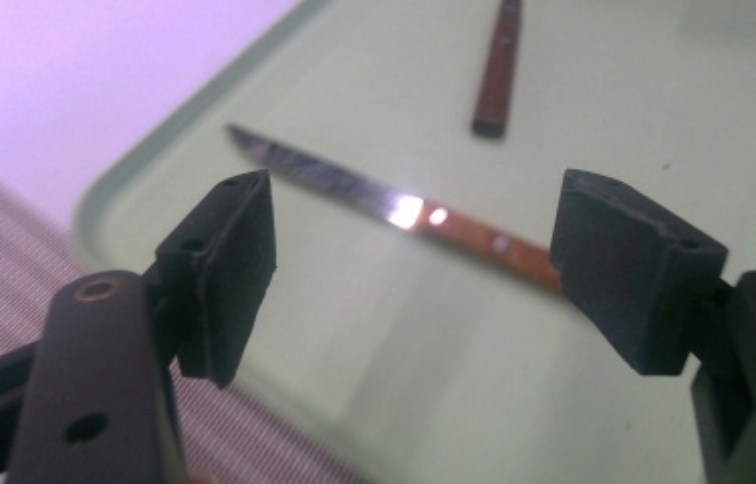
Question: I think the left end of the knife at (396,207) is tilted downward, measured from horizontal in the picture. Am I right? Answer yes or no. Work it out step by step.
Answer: Ends: left (222,136); right (568,278)
Result: no

